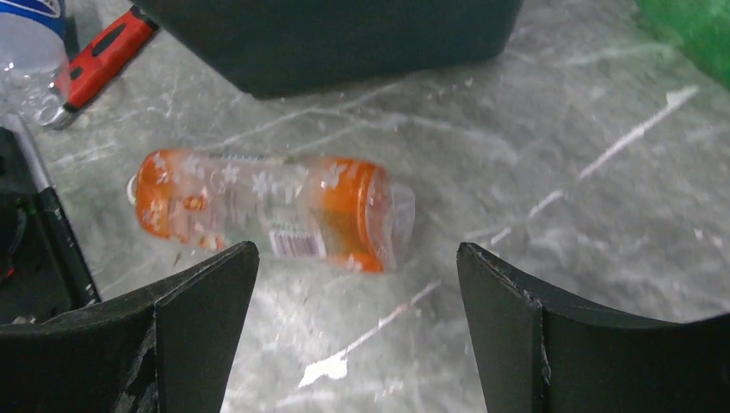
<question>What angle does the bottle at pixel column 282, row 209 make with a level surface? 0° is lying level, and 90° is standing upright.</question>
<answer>5°.</answer>
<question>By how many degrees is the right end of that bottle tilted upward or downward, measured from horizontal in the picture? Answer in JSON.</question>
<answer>{"direction": "down", "degrees": 7}</answer>
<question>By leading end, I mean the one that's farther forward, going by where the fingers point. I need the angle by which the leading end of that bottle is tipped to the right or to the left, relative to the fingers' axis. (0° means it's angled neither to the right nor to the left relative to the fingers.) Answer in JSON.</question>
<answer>{"direction": "left", "degrees": 74}</answer>
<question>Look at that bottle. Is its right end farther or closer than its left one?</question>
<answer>Closer.</answer>
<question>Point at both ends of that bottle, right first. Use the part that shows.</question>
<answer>column 413, row 226 and column 129, row 189</answer>
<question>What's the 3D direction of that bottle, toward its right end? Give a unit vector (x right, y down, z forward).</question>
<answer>[0.95, 0.11, -0.30]</answer>
